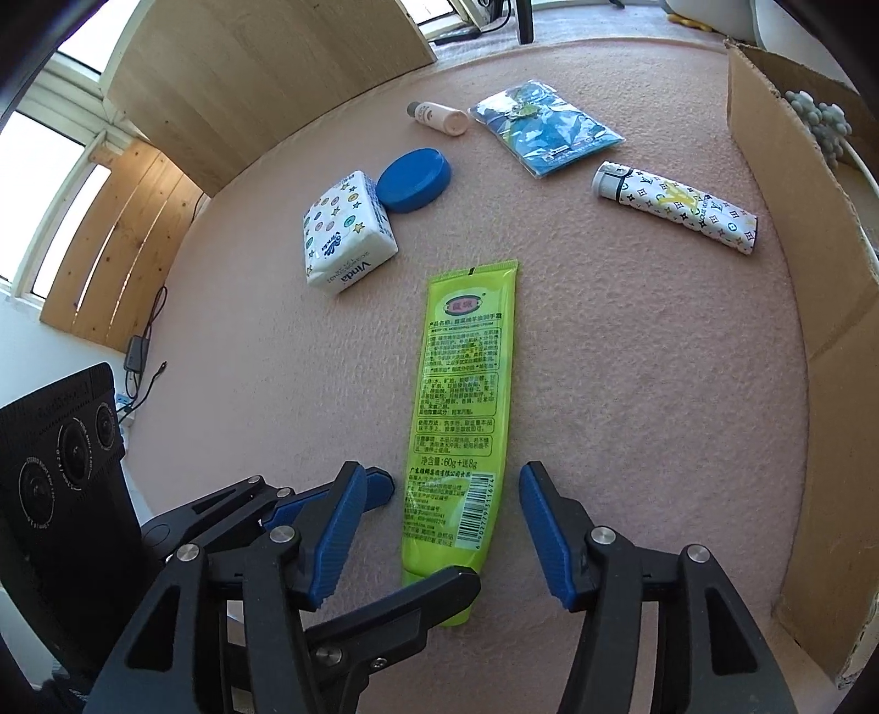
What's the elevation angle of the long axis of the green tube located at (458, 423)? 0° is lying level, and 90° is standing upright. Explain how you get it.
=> Ends: upper (475, 255); lower (438, 589)
Axis, lower to upper (right, down, forward): x=0.12, y=-0.94, z=0.33
Up: x=-0.46, y=-0.30, z=-0.83
Result: 3°
